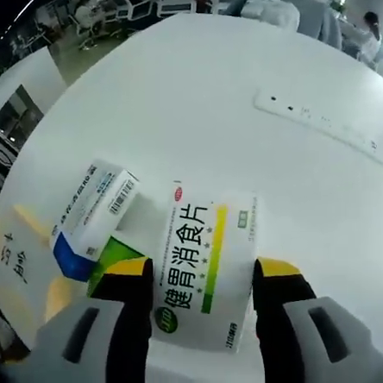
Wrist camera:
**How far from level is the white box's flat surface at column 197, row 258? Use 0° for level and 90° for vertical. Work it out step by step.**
Normal (right, down, forward): [-0.11, -0.24, -0.96]
Up: [-0.06, -0.38, -0.92]
Result: 8°

